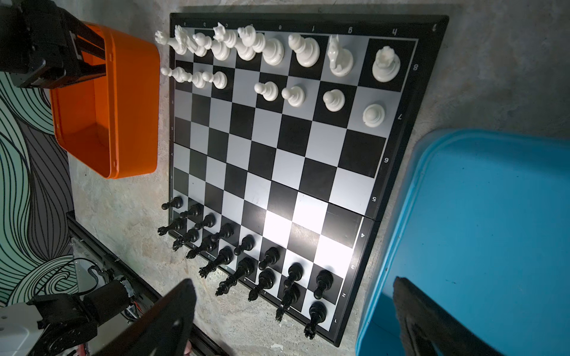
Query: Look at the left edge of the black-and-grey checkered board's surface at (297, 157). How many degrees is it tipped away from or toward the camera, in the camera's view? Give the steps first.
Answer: Normal (right, down, forward): x=-0.48, y=0.19, z=-0.86
Result: away by 25 degrees
